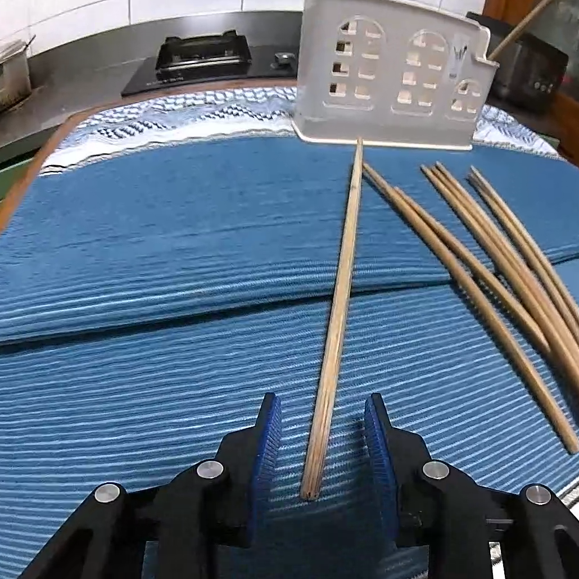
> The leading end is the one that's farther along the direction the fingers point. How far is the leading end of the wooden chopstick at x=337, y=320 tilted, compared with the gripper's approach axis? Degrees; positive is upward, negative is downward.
39
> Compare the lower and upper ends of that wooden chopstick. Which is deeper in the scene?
Upper.
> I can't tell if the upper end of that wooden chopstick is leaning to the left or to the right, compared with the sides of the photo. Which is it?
Right.
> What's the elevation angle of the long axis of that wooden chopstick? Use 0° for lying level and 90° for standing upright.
1°.
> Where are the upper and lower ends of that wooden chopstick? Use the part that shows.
x=362, y=139 and x=309, y=500
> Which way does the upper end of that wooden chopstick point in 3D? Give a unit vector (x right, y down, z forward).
x=0.20, y=-0.76, z=0.62
